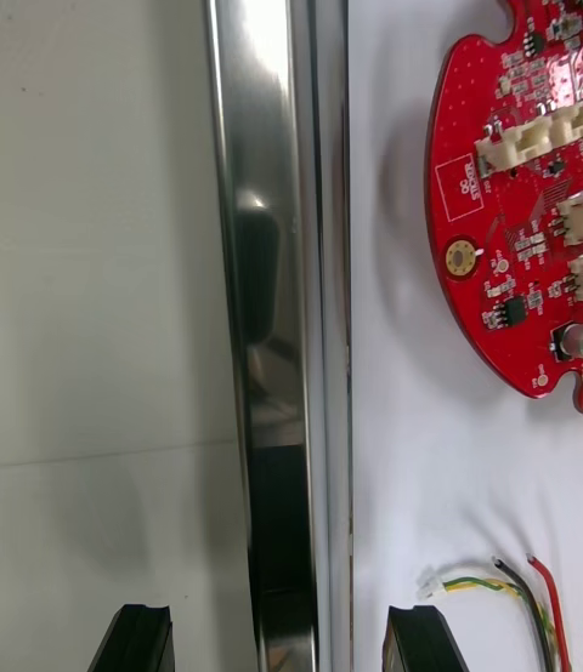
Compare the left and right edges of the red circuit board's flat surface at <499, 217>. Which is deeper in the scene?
the right edge
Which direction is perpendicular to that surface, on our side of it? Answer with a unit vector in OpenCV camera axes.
(0.25, 0.13, -0.96)
